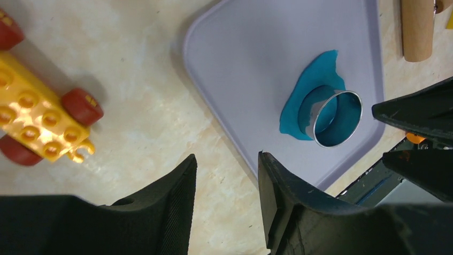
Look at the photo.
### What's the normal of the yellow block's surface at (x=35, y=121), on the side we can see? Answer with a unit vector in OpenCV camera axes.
x=0.47, y=0.35, z=-0.81

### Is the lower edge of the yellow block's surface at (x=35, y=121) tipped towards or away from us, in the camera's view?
away

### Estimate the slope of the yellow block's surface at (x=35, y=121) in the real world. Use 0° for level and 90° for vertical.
4 degrees

